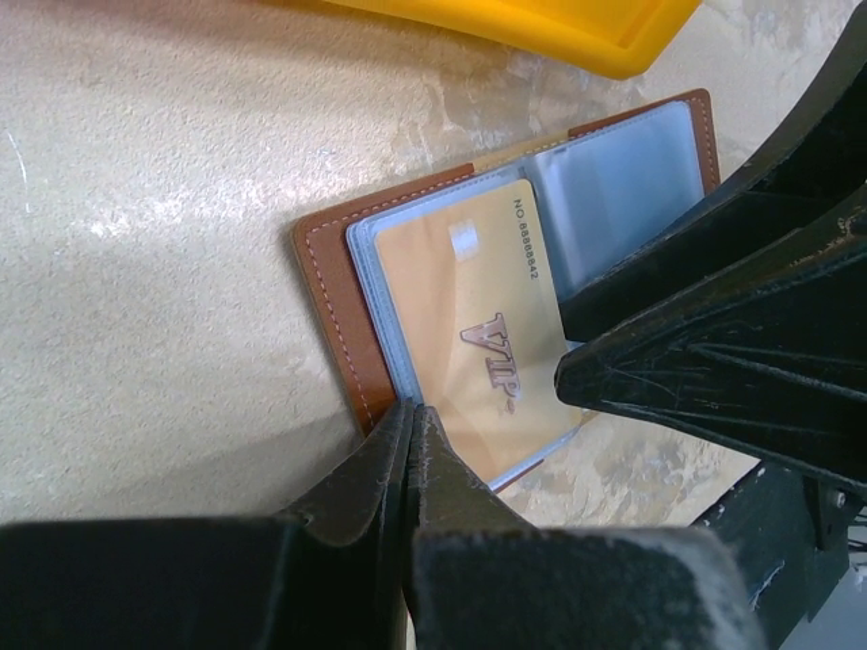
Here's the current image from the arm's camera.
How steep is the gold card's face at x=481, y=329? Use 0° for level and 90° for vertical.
6 degrees

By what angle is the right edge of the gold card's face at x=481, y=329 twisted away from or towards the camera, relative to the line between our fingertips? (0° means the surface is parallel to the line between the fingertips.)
29 degrees away from the camera

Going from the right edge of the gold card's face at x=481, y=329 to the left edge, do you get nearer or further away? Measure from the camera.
nearer

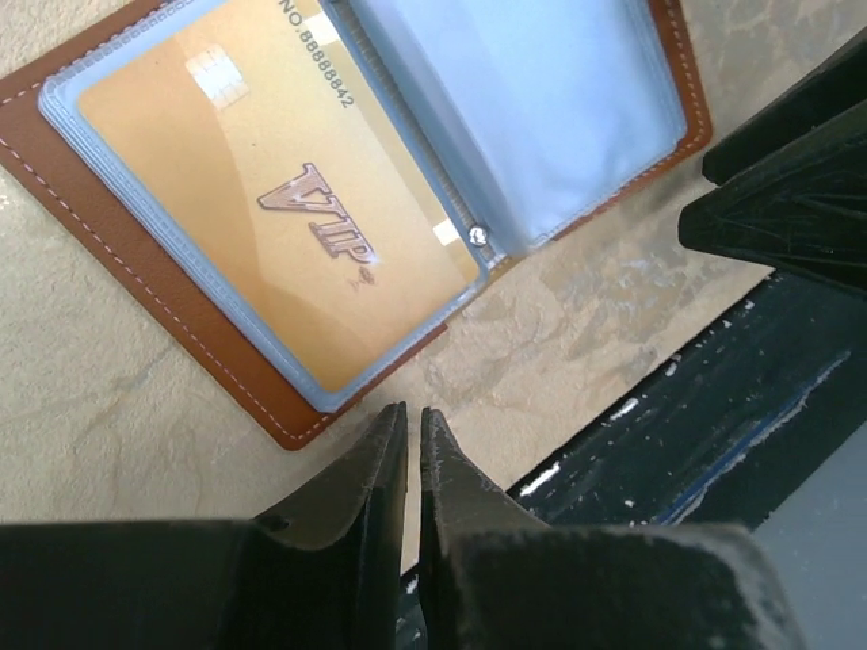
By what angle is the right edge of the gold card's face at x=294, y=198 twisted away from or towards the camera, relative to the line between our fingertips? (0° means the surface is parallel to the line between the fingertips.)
23 degrees away from the camera

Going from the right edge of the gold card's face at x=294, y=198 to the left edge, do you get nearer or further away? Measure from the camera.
nearer

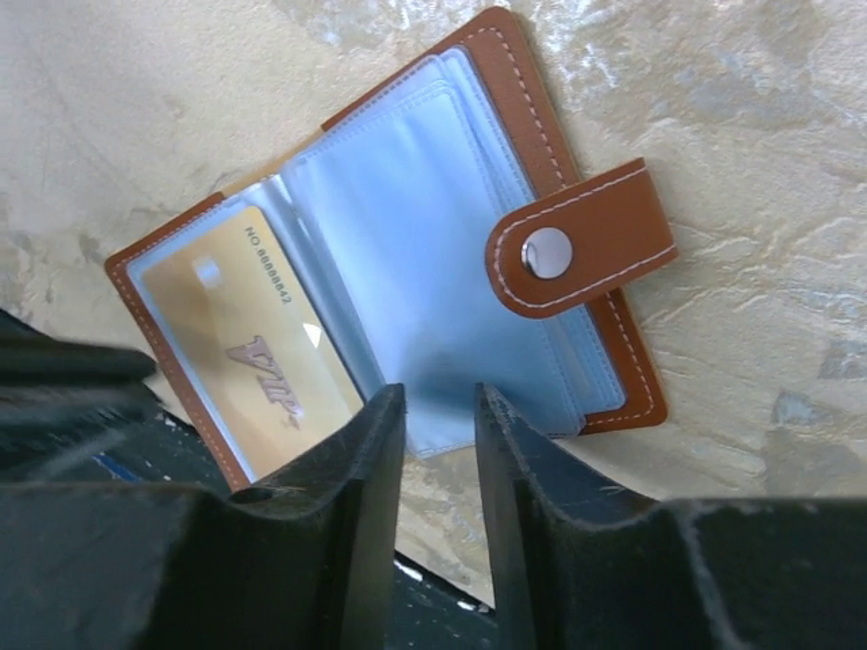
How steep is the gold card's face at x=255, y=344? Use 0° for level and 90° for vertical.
15 degrees

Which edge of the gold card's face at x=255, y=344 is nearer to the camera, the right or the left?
the right edge

